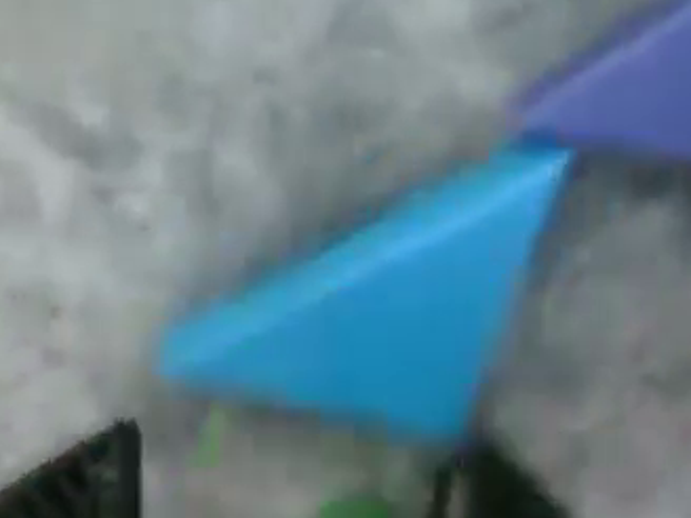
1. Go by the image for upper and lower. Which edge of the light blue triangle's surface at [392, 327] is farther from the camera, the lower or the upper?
Lower.
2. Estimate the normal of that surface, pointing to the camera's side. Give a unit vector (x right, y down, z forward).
[-0.03, 0.52, -0.86]
